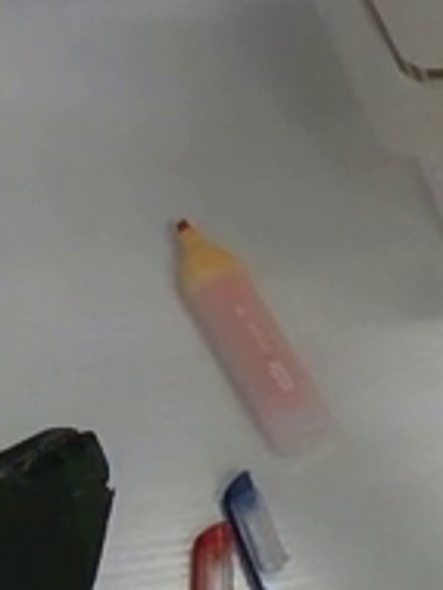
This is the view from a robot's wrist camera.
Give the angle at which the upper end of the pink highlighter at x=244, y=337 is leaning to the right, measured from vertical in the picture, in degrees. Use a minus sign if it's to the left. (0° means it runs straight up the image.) -30
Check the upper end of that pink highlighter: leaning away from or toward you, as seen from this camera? Away.
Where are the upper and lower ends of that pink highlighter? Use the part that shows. x=177, y=223 and x=309, y=448
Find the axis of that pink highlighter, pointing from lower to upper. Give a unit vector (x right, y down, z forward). (-0.46, -0.80, 0.39)
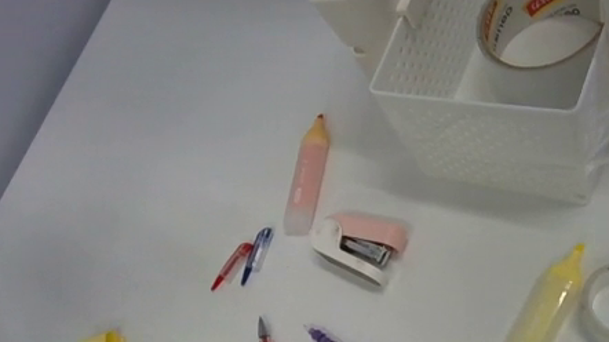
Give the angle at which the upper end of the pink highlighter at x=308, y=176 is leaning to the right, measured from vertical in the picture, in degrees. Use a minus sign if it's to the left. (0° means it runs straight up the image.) 13
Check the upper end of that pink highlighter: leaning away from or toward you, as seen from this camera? Away.
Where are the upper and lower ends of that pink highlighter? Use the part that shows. x=322, y=114 and x=295, y=236
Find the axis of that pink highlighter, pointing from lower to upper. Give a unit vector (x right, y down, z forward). (0.21, -0.88, 0.42)
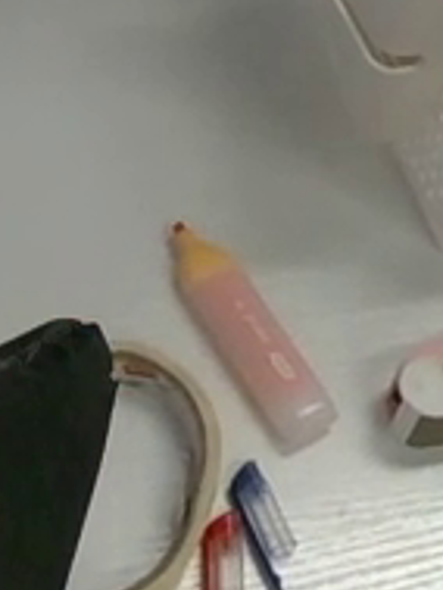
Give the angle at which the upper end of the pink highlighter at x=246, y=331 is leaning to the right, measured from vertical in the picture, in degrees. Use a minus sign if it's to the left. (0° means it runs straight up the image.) -34
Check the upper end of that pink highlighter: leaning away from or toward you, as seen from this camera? Away.
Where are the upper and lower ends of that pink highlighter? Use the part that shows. x=174, y=224 and x=318, y=438
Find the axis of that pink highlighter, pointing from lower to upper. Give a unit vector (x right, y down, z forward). (-0.50, -0.76, 0.41)
